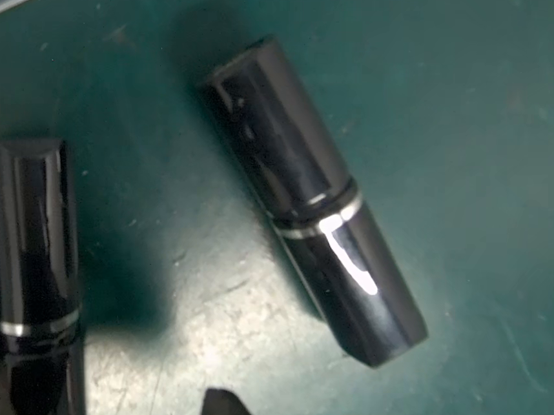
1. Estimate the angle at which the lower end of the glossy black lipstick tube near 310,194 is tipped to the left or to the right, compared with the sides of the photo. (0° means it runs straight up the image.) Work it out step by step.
Ends: lower 400,358; upper 234,57
Result: to the right by 29 degrees
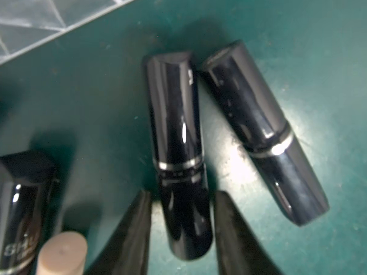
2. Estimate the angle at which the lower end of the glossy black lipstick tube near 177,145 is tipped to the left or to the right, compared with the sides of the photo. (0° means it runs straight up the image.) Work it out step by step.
Ends: lower 192,260; upper 165,53
Result: to the right by 7 degrees
